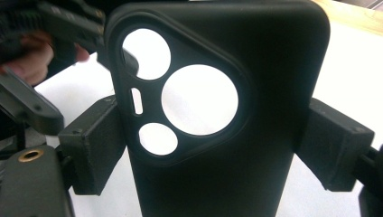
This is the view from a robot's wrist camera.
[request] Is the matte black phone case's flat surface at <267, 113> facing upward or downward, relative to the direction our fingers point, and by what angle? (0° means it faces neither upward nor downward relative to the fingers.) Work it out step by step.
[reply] Normal (right, down, forward): (-0.04, 0.40, -0.92)
Fingers: (-0.01, -0.31, 0.95)
Result: Downward by 5°.
